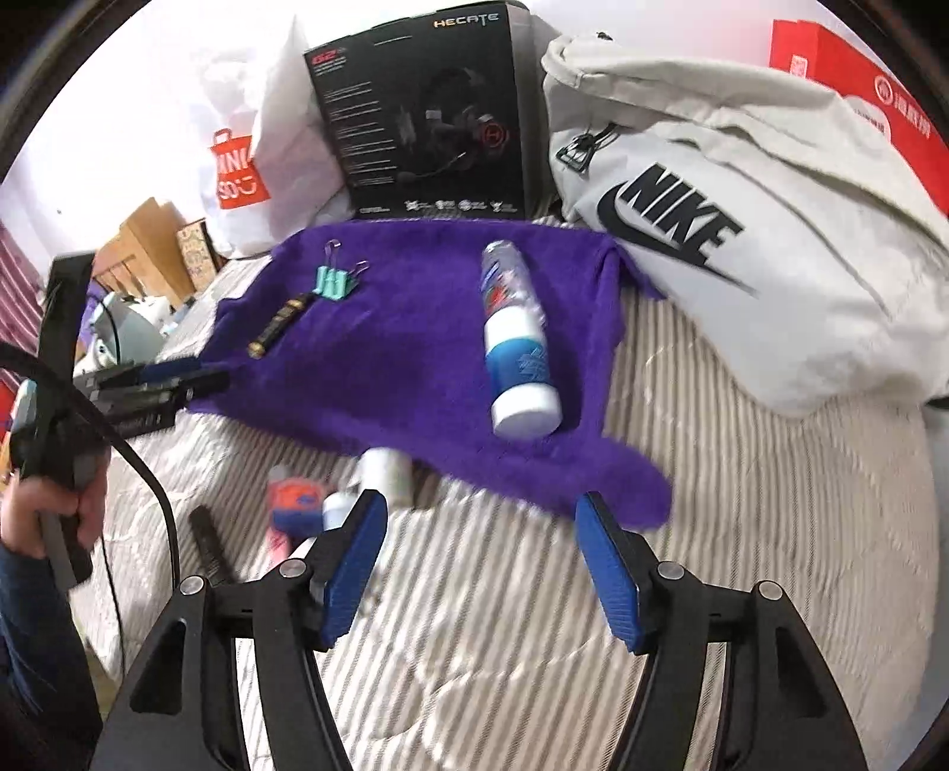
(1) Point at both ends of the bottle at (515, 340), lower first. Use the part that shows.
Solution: (529, 439) and (498, 241)
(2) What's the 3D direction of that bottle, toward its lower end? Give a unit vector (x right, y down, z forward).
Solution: x=0.05, y=0.82, z=-0.57
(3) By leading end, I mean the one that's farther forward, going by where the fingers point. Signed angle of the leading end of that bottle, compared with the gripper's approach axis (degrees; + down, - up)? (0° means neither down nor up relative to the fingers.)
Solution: -43
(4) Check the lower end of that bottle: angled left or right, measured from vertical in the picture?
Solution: Right.
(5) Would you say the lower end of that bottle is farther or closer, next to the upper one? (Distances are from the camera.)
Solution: Closer.
